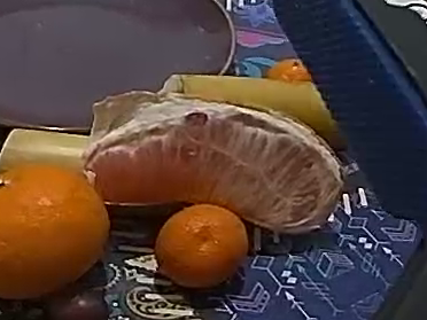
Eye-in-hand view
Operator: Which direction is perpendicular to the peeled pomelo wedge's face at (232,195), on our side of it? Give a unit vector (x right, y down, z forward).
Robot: x=0.11, y=0.19, z=-0.98
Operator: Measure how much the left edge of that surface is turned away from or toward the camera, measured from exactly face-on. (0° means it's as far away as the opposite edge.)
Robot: Toward by 8 deg
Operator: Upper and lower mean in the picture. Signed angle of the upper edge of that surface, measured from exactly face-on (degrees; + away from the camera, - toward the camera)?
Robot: -14
